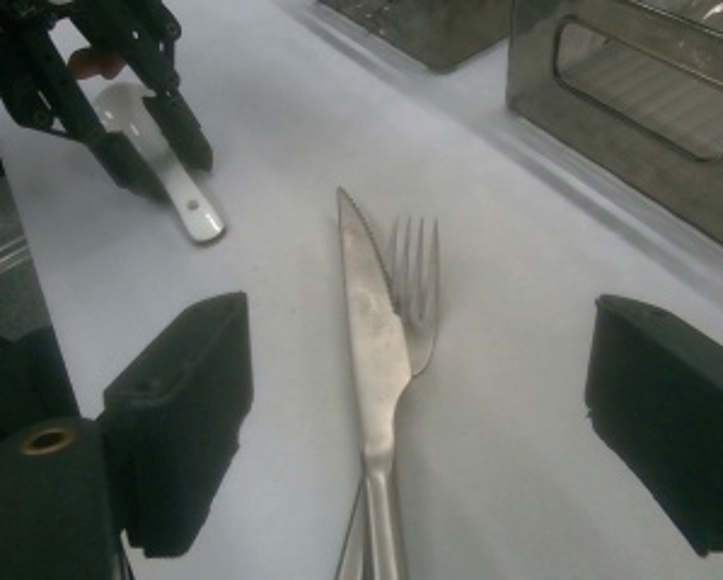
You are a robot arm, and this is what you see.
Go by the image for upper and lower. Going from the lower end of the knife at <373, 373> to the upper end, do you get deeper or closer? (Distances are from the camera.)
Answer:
deeper
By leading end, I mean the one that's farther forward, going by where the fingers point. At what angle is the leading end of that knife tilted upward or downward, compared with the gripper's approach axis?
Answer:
up by 38°
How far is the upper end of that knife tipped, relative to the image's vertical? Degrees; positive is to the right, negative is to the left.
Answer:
-5
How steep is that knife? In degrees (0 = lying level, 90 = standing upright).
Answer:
3°
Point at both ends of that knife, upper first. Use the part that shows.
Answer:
<356, 188> and <393, 579>
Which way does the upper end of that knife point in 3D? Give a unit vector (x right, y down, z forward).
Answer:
[-0.07, -0.83, 0.56]
